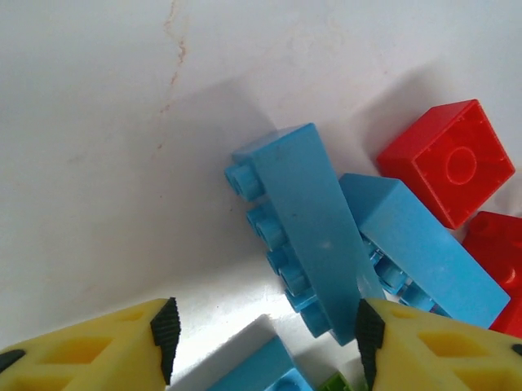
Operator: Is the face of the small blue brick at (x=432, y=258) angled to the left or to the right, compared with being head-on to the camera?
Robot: right
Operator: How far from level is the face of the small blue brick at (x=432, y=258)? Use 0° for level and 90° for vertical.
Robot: 1 deg
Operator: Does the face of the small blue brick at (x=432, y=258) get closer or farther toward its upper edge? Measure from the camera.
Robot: closer
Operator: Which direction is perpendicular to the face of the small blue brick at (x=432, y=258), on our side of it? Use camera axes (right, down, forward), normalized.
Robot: (0.24, 0.14, -0.96)
